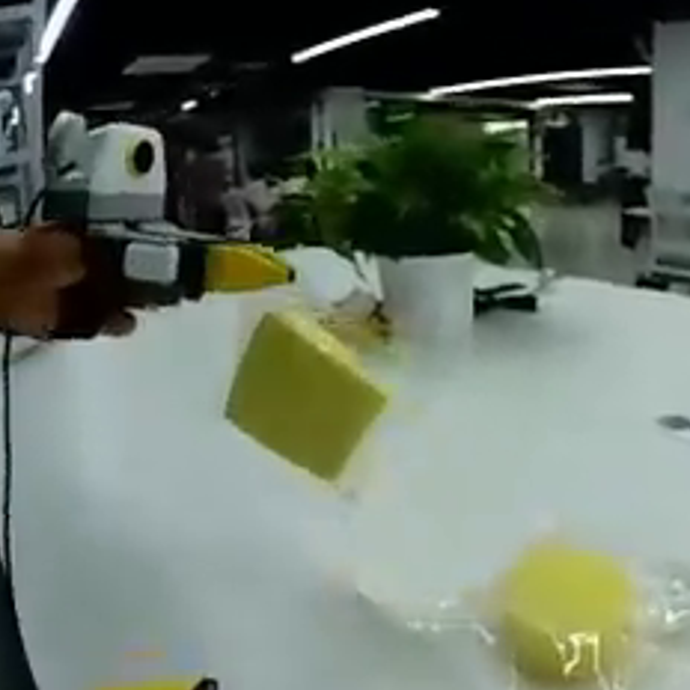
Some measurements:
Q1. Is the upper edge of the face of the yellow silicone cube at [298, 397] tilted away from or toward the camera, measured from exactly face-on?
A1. toward

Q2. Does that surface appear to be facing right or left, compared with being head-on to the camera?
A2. left

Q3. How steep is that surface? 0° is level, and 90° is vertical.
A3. 86 degrees

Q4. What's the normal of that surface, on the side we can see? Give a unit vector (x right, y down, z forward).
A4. x=-0.34, y=0.22, z=-0.92

